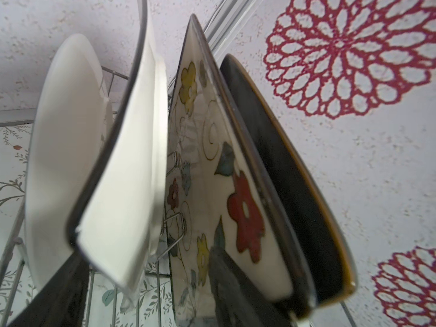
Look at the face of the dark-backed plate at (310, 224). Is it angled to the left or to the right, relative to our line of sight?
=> Left.
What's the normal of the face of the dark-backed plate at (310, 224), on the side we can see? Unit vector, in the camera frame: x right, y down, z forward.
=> [-0.89, -0.11, -0.44]
